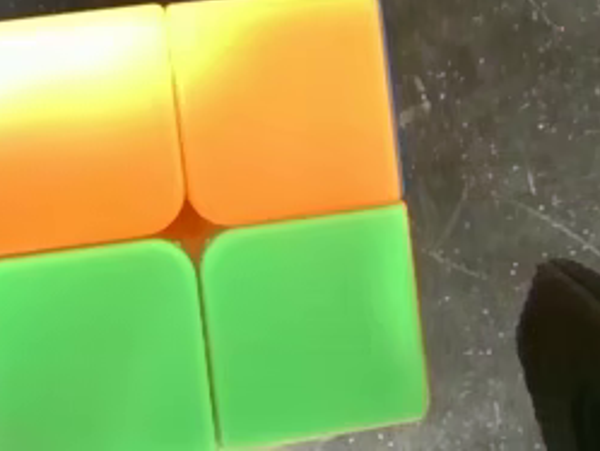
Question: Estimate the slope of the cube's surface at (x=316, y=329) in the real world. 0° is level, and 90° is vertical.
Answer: 1 deg

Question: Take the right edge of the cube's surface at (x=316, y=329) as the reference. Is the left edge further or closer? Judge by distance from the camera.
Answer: closer

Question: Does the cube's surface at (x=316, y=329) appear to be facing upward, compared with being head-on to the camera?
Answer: no

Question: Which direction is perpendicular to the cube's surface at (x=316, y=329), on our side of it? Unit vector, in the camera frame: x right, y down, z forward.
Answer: [0.30, 0.21, -0.93]

